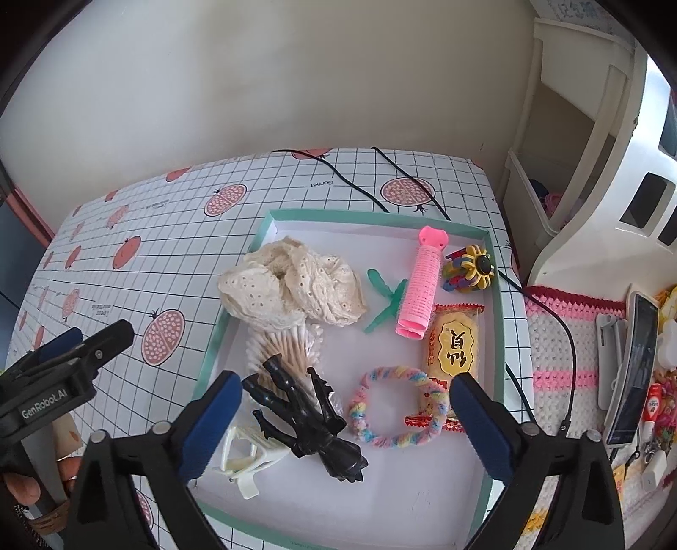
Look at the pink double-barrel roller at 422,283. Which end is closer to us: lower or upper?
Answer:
lower
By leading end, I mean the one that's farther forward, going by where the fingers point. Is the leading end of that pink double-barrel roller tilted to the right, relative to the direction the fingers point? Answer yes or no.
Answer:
yes
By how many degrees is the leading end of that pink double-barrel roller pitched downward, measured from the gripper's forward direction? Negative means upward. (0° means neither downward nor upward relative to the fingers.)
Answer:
-39
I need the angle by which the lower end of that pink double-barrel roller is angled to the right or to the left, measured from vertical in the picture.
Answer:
left by 14°
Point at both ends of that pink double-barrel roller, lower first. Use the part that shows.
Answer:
407,338 and 435,228
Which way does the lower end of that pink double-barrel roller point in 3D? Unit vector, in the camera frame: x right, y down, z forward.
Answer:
(-0.38, 0.70, -0.60)
